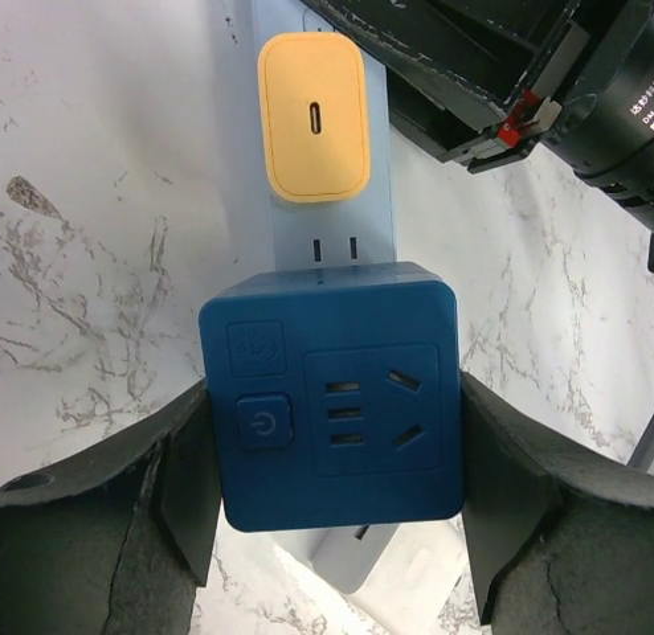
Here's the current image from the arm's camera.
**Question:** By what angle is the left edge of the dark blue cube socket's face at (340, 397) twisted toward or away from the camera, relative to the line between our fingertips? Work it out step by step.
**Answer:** Normal (right, down, forward): [-0.03, 0.11, -0.99]
Line between the fingertips: [1.00, -0.01, -0.04]
Result: Toward by 1 degree.

